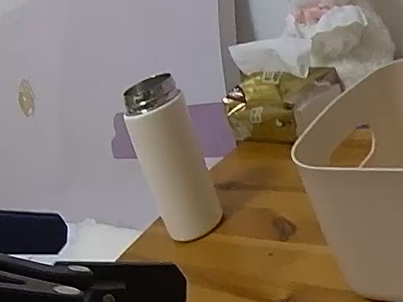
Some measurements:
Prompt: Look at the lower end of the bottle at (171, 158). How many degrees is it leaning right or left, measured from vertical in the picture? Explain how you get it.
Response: Ends: lower (204, 234); upper (144, 79)
Result: 21° right

